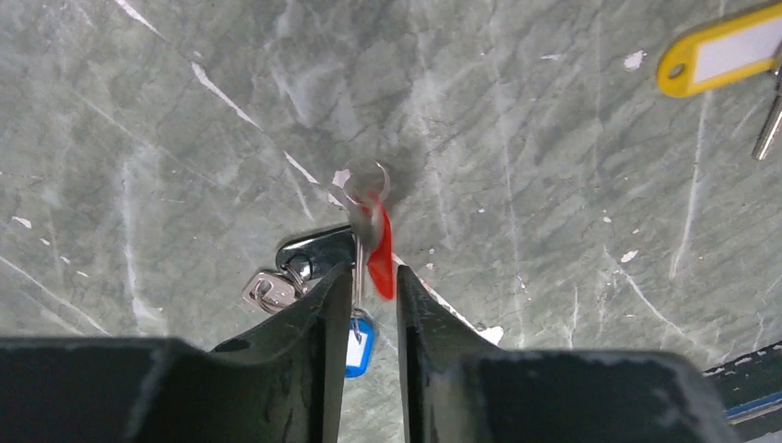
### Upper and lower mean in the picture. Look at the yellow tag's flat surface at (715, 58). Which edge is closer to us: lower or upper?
the upper edge

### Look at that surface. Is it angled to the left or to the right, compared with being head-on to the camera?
to the right

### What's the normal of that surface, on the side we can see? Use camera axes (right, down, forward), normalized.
x=0.07, y=0.57, z=-0.82

